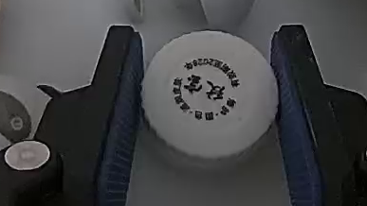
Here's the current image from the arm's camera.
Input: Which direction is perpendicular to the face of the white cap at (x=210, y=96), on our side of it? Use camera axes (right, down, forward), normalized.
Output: (0.08, -0.23, -0.97)
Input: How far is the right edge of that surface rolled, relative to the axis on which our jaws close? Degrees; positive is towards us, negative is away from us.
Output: -6
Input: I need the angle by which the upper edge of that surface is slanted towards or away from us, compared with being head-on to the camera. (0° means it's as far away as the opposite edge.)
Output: 14° away
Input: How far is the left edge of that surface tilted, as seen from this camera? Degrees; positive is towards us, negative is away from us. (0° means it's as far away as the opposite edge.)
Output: 7
